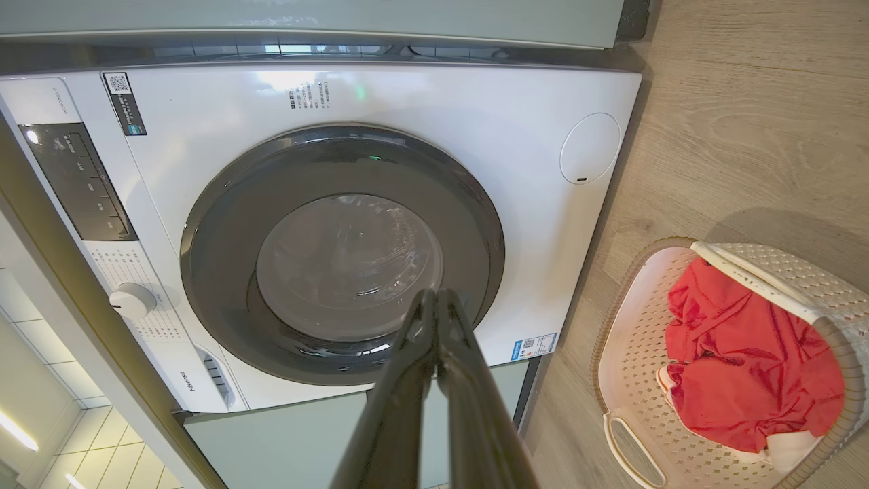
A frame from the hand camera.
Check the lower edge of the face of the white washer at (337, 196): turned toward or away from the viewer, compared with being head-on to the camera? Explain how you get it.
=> Normal (right, down, forward): (0.23, 0.50, -0.84)
Result: Away
